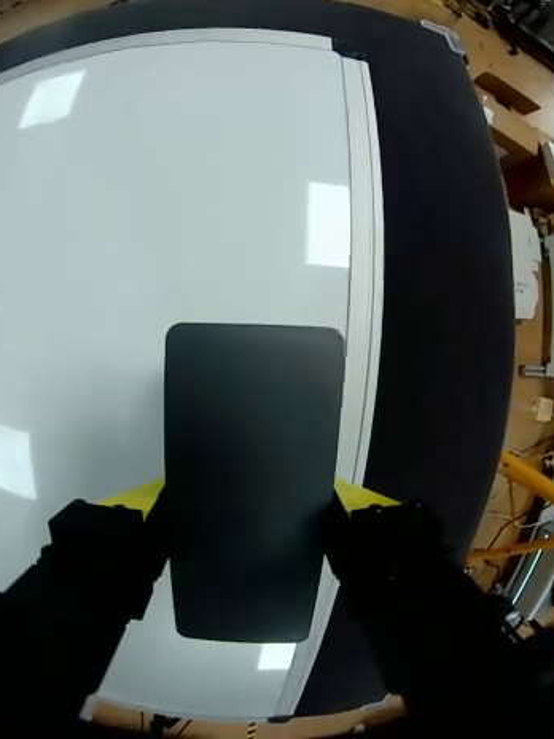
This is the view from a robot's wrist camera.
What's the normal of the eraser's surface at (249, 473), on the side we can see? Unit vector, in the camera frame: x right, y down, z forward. [0.07, 0.04, -1.00]
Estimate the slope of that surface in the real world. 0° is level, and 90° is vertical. 4°
